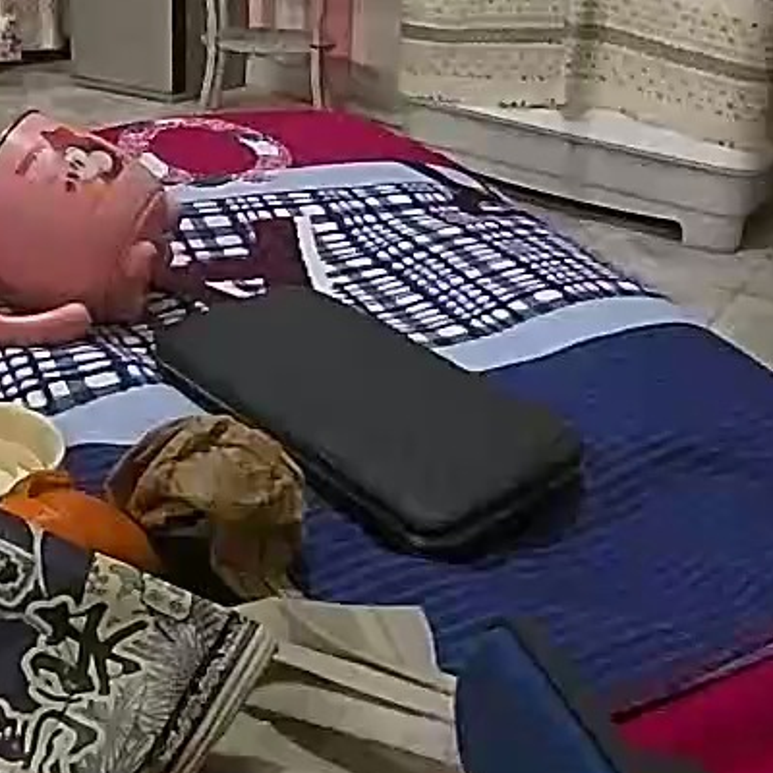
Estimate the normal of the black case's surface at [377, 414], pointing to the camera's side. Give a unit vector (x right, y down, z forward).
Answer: [0.08, -0.85, -0.51]
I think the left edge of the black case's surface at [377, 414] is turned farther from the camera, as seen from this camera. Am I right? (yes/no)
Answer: No
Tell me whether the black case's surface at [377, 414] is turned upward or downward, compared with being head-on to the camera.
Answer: Up
